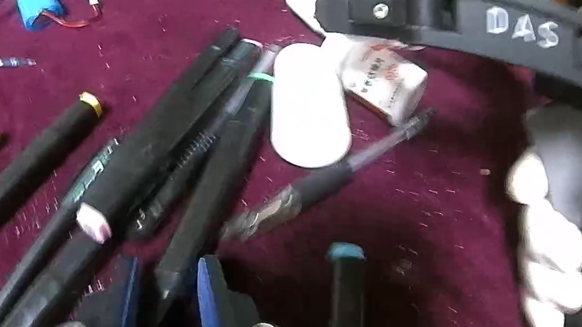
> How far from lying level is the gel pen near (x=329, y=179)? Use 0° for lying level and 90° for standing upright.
1°
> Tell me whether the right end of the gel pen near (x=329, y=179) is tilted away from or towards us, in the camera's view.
away
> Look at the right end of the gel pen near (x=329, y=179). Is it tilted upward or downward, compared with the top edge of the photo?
up
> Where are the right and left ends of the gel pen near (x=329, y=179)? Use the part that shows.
(x=432, y=112) and (x=220, y=241)
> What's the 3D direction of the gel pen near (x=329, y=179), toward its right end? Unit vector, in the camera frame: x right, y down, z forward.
(0.79, -0.41, 0.45)
